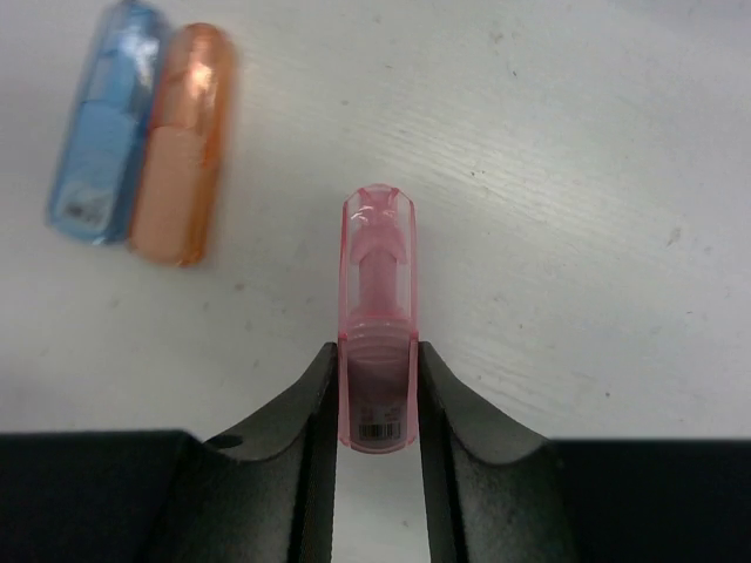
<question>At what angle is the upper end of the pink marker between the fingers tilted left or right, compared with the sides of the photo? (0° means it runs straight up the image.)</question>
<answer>2 deg right</answer>
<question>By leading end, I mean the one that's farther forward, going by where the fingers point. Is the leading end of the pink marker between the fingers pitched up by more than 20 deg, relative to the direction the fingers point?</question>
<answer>yes</answer>
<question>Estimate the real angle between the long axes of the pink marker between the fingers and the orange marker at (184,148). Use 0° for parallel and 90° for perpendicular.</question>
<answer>9 deg</answer>
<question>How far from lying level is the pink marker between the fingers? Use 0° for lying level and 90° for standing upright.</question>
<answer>8 deg</answer>
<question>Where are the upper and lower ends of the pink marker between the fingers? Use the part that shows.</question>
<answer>(381,184) and (372,453)</answer>
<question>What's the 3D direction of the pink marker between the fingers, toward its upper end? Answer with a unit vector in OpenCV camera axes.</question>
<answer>(0.03, -1.00, -0.04)</answer>
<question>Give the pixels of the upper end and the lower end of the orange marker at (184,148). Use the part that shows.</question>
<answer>(203,22) and (168,264)</answer>
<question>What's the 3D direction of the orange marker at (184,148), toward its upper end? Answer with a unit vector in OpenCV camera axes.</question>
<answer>(0.18, -0.98, -0.10)</answer>
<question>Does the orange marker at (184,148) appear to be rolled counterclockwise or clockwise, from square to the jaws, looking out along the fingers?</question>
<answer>clockwise</answer>
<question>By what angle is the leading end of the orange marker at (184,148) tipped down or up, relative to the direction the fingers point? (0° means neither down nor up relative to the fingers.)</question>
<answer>46 deg up</answer>
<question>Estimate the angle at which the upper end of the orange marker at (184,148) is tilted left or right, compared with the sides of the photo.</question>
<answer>8 deg right</answer>
